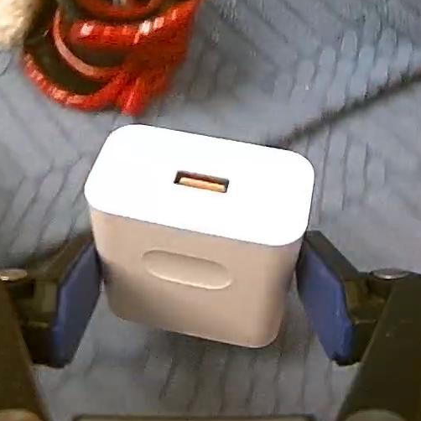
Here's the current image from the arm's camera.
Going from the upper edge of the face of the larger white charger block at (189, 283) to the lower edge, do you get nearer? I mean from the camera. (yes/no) No.
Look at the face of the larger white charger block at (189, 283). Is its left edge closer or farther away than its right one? Farther away.
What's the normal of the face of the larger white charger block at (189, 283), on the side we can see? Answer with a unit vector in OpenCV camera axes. (-0.21, 0.68, -0.70)
